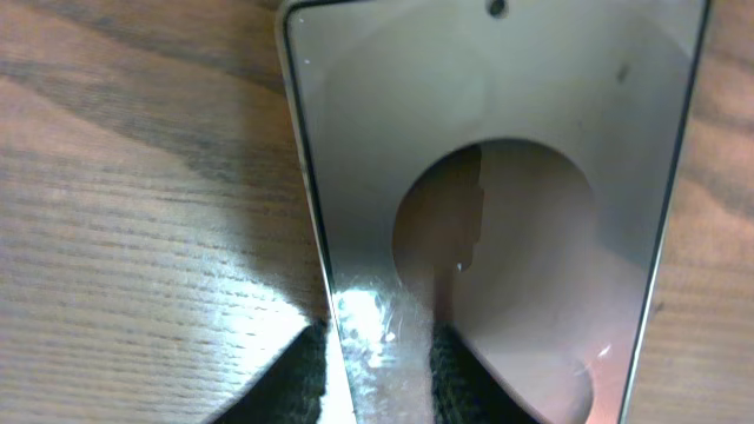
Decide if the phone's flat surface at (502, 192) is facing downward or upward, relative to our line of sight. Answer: down
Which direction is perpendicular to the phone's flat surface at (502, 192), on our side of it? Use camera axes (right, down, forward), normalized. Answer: x=0.04, y=0.42, z=-0.91
